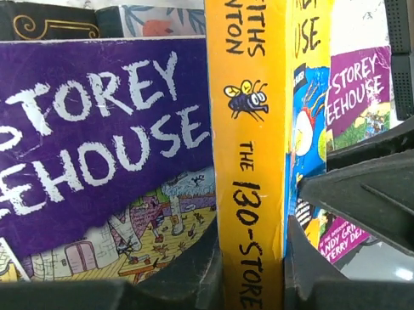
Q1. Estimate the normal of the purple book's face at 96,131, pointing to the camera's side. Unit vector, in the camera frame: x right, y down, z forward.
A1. [0.42, 0.28, -0.86]

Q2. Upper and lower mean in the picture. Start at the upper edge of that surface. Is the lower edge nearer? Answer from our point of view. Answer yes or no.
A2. no

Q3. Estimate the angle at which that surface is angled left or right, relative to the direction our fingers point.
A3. 38 deg right

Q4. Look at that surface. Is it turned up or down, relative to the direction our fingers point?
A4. up

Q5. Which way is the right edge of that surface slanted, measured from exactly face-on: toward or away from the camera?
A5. away from the camera

